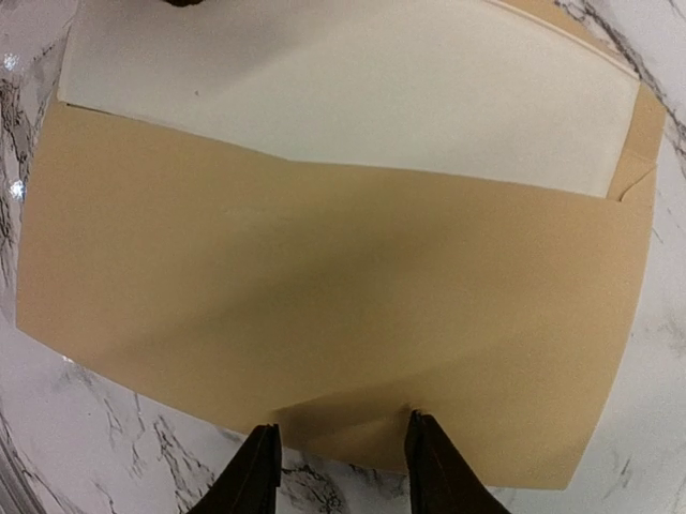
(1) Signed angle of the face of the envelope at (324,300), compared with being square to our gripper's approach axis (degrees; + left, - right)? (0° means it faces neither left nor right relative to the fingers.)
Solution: 8
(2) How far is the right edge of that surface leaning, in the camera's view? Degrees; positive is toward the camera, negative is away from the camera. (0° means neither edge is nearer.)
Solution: 9
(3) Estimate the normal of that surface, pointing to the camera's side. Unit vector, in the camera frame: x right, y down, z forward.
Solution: x=-0.10, y=0.03, z=-0.99
